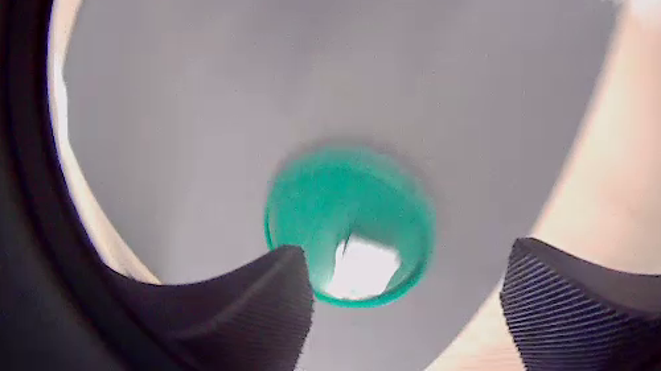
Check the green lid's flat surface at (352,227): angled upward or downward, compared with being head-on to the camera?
downward
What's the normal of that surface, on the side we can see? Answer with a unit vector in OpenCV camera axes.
[-0.04, 0.14, -0.99]
